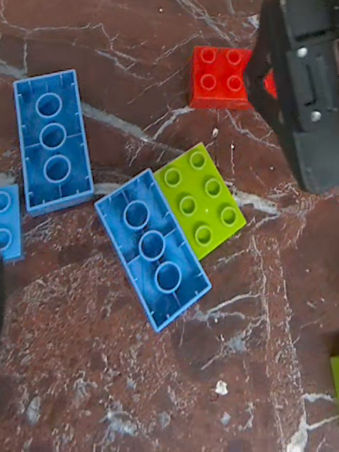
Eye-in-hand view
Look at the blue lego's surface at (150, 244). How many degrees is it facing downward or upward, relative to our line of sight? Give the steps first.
Normal (right, down, forward): x=0.08, y=-0.14, z=-0.99
Result: 7 degrees up

